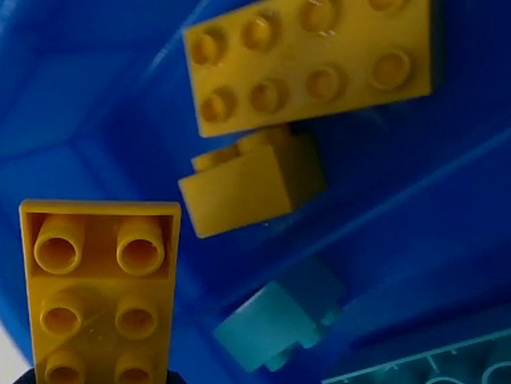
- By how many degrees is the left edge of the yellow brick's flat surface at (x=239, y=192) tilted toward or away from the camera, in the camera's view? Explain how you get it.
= Normal (right, down, forward): [-0.36, 0.21, -0.91]
Result: away by 23°
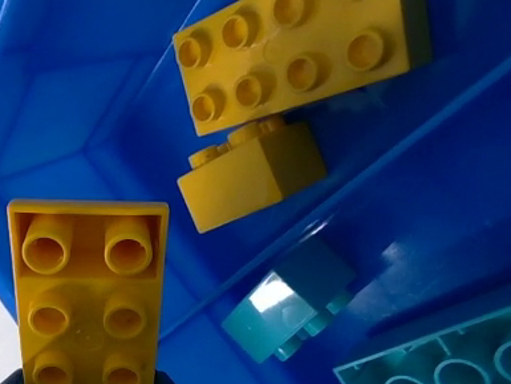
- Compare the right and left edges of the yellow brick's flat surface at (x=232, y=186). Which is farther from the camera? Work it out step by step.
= Normal (right, down, forward): [-0.45, 0.25, -0.86]
Result: left
